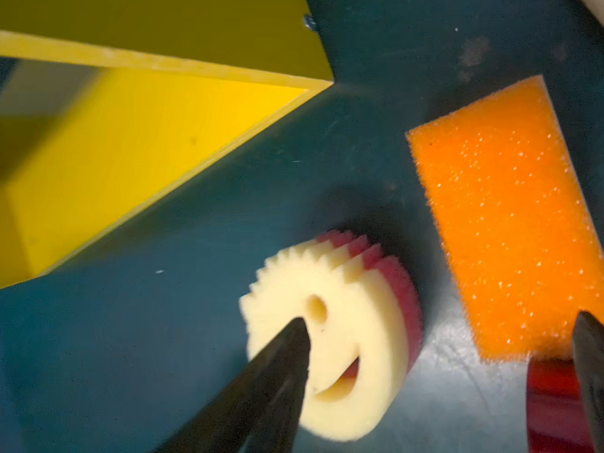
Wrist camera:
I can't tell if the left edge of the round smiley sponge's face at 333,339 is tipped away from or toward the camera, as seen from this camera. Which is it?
Away from the camera.
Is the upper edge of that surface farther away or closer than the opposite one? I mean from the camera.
Closer.
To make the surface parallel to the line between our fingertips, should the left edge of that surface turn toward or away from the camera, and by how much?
Turn it toward the camera by 22°.
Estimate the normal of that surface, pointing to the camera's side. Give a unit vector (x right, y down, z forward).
[-0.69, 0.27, -0.67]
